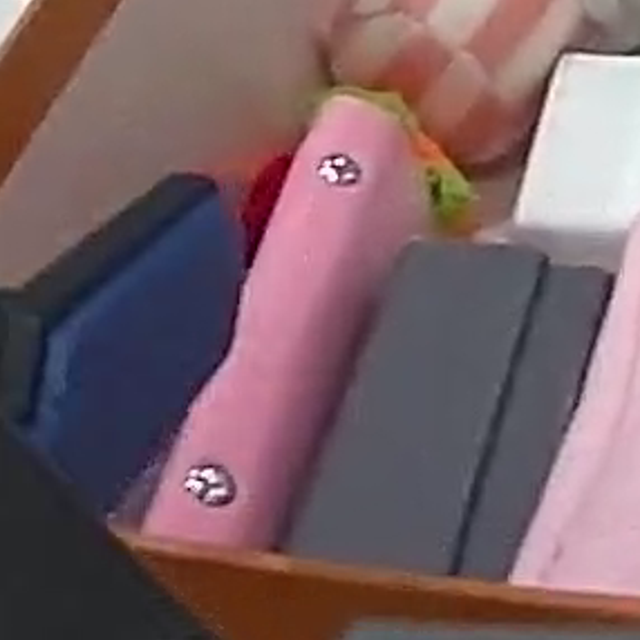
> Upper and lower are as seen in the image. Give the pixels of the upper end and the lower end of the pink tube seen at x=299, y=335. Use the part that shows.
x=390, y=105 and x=211, y=564
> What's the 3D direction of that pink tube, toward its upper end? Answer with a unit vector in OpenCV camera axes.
[0.28, -0.71, 0.65]
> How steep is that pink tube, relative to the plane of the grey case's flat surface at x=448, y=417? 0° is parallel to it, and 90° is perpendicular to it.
5°
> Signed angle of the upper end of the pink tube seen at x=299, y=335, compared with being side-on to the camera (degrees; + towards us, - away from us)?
-41
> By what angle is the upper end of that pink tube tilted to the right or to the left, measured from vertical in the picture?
21° to the right
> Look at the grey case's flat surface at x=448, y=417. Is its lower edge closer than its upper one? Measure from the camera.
yes
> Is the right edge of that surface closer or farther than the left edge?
closer
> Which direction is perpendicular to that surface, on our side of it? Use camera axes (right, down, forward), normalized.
[-0.20, -0.77, -0.61]
